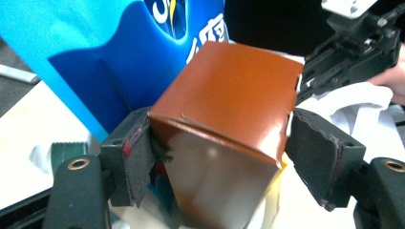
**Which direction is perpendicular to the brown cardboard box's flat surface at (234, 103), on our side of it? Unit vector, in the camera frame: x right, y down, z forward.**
(-0.02, -0.61, -0.79)

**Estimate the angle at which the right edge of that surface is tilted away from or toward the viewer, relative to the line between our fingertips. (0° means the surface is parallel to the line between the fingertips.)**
toward by 1°

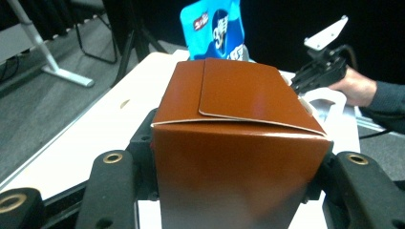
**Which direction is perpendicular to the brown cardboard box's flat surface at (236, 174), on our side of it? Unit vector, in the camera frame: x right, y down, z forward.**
(-0.01, 0.50, -0.87)

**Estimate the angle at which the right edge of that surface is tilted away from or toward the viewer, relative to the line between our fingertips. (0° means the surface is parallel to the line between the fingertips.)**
toward by 1°

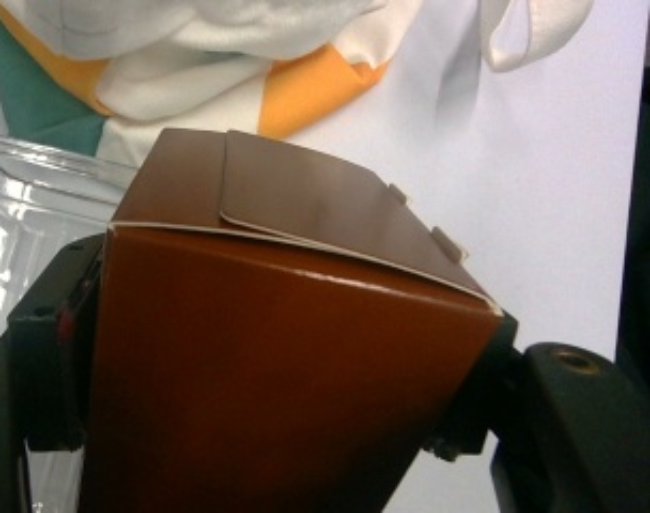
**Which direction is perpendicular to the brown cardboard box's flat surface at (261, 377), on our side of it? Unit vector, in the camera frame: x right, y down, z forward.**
(0.20, 0.41, -0.89)

